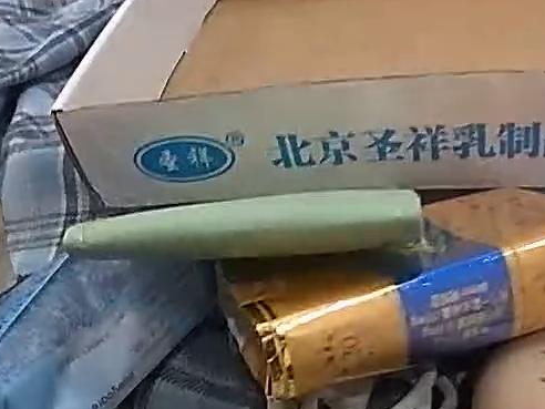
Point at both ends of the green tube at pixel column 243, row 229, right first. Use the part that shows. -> column 423, row 219 and column 63, row 244
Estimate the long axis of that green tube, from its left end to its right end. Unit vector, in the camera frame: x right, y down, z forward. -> x=0.99, y=-0.07, z=-0.15
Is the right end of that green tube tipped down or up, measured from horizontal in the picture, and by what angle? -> 4° up
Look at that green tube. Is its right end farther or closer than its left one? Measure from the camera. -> closer
